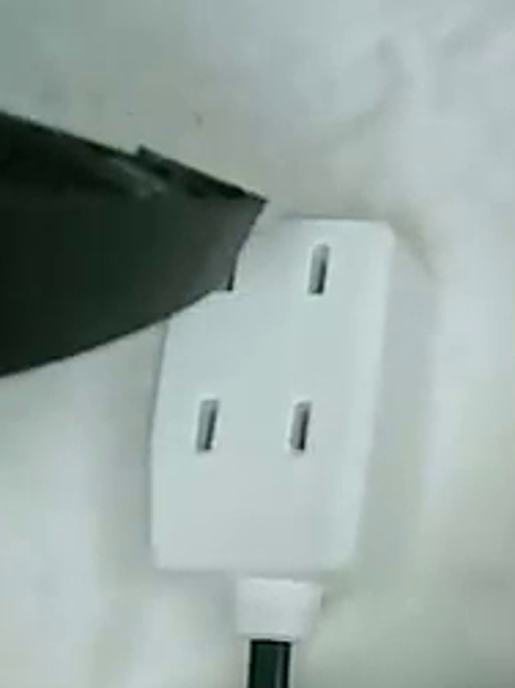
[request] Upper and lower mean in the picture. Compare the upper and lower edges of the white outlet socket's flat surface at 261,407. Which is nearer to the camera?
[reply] Lower
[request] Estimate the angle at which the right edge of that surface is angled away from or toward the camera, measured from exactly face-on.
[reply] Toward by 25 degrees
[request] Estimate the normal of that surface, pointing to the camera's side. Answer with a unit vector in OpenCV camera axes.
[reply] (-0.40, -0.36, -0.85)
